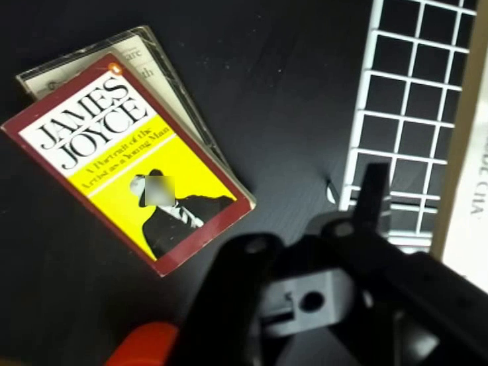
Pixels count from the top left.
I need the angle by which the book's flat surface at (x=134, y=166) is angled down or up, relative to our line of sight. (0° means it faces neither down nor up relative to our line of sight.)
15 deg down
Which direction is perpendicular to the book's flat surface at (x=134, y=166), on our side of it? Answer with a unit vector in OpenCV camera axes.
(-0.03, 0.29, -0.96)
